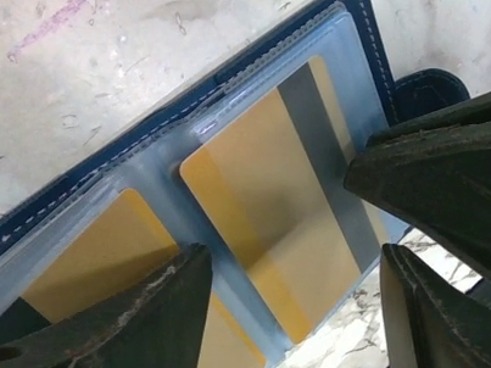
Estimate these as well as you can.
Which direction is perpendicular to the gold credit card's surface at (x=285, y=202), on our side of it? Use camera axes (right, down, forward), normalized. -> (0.56, 0.28, -0.78)
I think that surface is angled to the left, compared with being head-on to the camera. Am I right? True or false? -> False.
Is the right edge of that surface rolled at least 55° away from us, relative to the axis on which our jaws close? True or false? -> False.
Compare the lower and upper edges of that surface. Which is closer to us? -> Upper.
